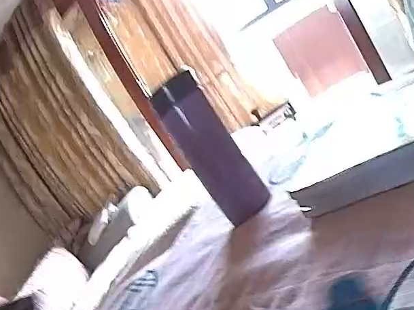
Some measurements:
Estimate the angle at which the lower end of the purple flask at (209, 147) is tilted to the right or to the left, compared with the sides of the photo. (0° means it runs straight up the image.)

33° right.

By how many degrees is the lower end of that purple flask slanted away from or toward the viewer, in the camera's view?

0°.

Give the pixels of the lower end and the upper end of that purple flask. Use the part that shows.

(255, 214) and (168, 80)

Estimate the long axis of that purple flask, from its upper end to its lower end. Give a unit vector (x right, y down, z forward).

[0.60, 0.80, 0.02]

